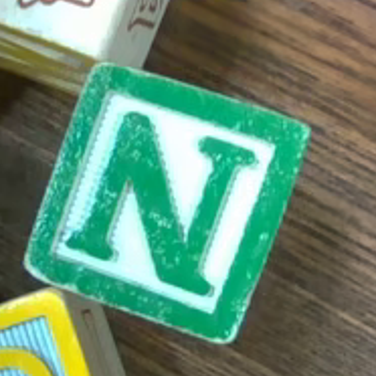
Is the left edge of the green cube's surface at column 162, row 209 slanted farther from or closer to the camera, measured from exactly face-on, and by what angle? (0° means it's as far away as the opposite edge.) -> 3° farther
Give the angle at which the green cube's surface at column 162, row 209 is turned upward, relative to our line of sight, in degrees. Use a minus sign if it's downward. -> 5
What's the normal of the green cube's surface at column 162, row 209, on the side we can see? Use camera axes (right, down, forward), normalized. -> [-0.02, -0.12, -0.99]
